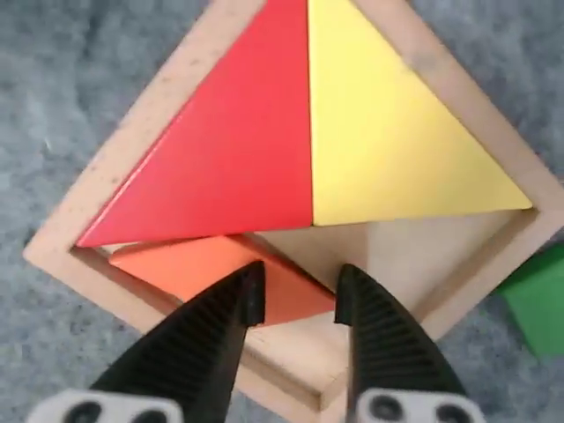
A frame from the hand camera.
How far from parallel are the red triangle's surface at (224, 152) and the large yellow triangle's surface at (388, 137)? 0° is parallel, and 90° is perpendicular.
2°

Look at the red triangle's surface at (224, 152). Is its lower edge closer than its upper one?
no

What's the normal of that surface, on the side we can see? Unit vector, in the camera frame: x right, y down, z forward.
x=0.07, y=0.37, z=-0.93

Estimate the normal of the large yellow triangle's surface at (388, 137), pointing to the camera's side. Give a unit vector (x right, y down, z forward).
x=0.03, y=0.38, z=-0.92

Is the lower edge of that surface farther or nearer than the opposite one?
farther

